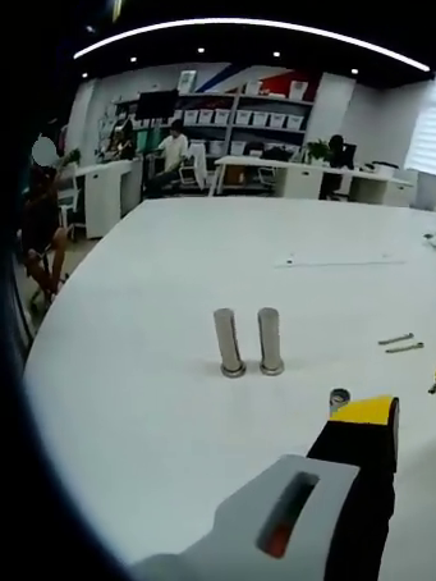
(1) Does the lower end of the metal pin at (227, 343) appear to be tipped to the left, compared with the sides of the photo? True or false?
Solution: False.
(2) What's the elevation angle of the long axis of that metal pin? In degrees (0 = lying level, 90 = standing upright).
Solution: 88 deg.
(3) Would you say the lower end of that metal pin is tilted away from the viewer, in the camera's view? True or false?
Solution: True.
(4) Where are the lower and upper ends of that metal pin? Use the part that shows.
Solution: (235, 377) and (222, 308)
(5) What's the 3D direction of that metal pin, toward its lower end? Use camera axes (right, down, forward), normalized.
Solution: x=0.08, y=0.89, z=0.45
